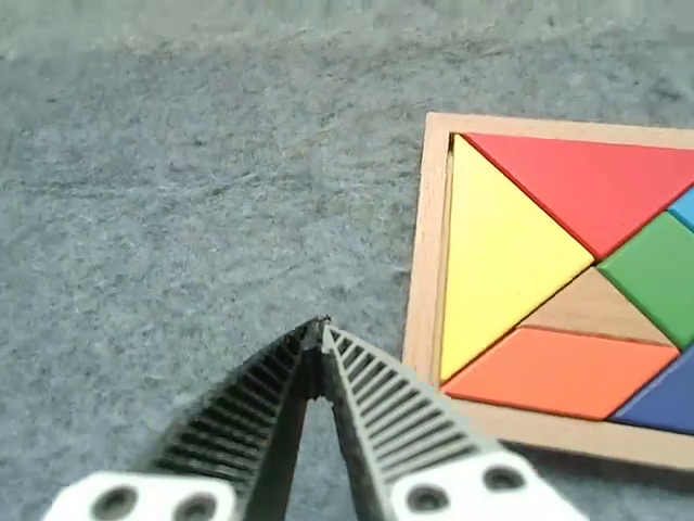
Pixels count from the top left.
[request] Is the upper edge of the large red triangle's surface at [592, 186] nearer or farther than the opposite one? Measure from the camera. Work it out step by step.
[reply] Normal (right, down, forward): [-0.08, -0.42, -0.91]
Result: farther
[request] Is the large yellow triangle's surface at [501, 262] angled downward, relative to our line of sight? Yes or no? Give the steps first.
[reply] Normal (right, down, forward): [-0.11, -0.40, -0.91]
Result: no
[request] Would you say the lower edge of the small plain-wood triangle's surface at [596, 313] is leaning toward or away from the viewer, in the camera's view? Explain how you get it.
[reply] Normal (right, down, forward): [-0.09, -0.39, -0.92]
Result: toward
